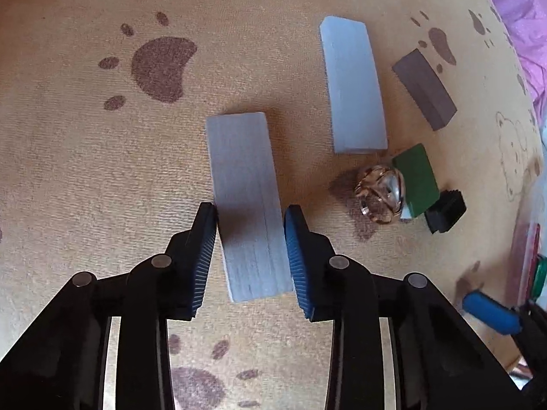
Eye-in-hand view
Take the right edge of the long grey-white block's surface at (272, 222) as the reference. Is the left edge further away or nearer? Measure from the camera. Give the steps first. Normal (right, down, forward): x=0.20, y=-0.04, z=-0.98
Result: Nearer.
